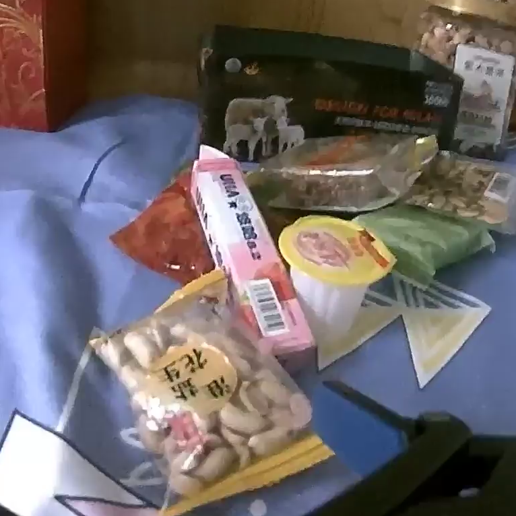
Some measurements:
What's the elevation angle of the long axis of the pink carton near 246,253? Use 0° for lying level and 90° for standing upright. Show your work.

Ends: upper 197,148; lower 292,358
Axis, lower to upper (right, down, forward): (-0.31, -0.66, 0.68)
Up: (0.10, -0.80, -0.60)
Result: 5°

